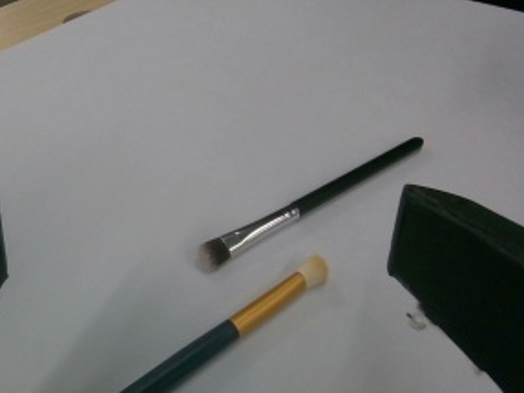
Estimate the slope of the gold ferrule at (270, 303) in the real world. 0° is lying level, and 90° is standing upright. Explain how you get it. Ends: right (305, 278); left (235, 328)
Axis, left to right (right, down, forward): x=0.71, y=-0.42, z=0.56
Up: x=0.25, y=-0.65, z=-0.71
Result: 3 degrees
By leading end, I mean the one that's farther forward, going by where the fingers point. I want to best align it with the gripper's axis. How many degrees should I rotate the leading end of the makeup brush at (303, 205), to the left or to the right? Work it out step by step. Ends: right (422, 139); left (201, 262)
Axis, left to right (right, down, forward): x=0.73, y=-0.39, z=0.57
Fingers: x=-0.24, y=-0.37, z=0.90
Result: turn it 60 degrees left
